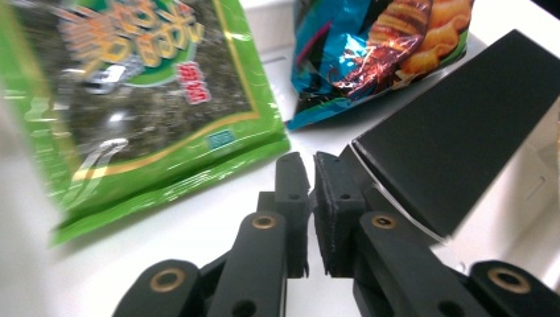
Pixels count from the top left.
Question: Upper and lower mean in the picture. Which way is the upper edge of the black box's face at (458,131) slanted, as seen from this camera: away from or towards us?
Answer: Away

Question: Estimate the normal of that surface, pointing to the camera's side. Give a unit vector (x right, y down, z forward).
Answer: (0.23, -0.51, -0.83)

